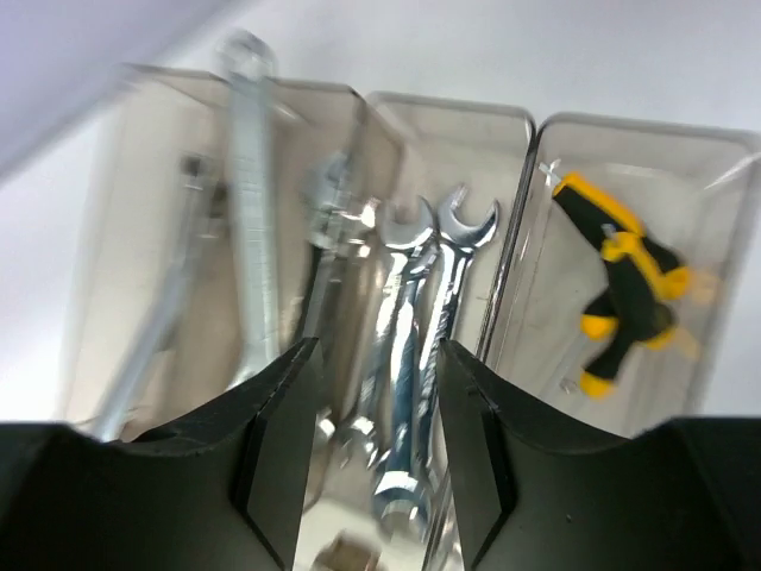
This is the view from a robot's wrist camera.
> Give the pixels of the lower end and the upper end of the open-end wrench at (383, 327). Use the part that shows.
(353, 464) and (413, 197)
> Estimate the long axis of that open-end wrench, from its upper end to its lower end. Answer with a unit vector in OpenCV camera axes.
[-0.22, 0.97, 0.08]
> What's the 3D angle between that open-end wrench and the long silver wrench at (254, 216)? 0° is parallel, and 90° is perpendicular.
16°
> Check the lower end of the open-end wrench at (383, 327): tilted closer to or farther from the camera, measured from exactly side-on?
Farther from the camera
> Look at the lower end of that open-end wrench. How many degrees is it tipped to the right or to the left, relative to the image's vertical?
To the left by 13°
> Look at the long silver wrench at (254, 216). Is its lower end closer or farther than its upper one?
Farther
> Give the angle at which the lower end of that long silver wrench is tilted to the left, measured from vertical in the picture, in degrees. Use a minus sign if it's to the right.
-2
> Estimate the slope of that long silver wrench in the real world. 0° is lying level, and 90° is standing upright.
17°
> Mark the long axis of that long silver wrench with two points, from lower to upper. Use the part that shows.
(262, 384) and (247, 31)
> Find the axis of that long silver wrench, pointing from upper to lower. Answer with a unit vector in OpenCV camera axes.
[-0.03, 0.95, 0.30]
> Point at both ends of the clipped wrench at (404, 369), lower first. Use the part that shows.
(394, 539) and (413, 216)
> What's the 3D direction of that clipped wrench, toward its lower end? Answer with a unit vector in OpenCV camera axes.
[-0.06, 1.00, -0.04]
